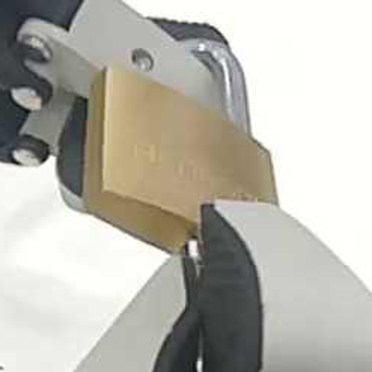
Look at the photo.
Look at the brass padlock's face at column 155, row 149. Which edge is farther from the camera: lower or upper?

Upper.

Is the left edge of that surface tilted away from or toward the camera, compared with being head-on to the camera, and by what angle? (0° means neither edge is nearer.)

35° toward.

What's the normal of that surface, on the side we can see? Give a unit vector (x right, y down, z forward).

x=0.56, y=-0.33, z=-0.76

